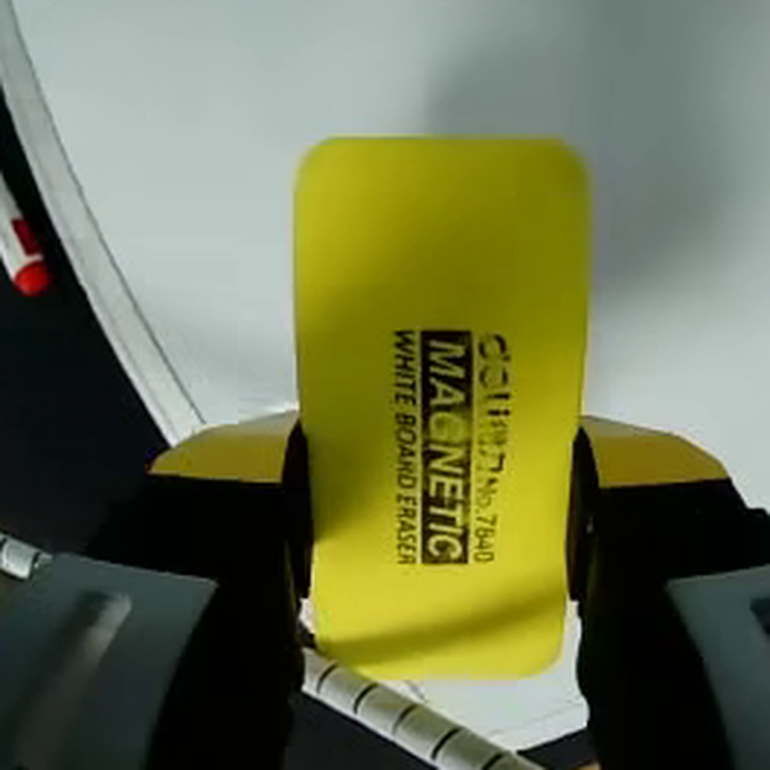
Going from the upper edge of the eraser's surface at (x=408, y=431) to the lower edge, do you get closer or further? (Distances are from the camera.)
further

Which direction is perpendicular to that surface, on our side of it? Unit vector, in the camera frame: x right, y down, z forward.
(-0.08, 0.25, -0.96)

